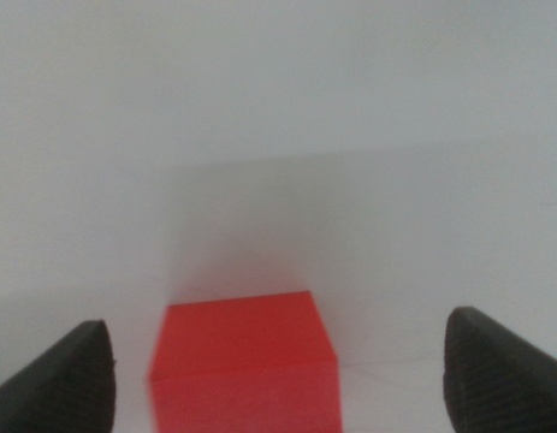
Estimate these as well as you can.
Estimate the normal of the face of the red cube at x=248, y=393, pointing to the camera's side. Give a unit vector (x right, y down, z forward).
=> x=0.08, y=0.16, z=-0.98
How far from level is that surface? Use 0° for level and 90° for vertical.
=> 2 degrees
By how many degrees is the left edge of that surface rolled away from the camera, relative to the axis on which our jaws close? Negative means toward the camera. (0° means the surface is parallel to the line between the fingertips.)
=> -4
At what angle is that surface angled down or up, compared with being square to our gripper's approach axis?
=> 13 degrees up
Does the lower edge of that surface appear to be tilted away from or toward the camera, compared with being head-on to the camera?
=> away from the camera
